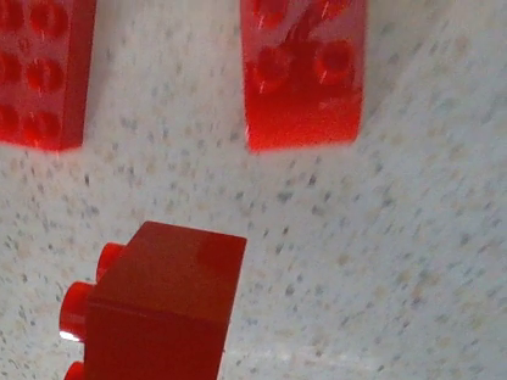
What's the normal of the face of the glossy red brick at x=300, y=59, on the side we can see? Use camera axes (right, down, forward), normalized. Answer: (-0.08, 0.24, -0.97)
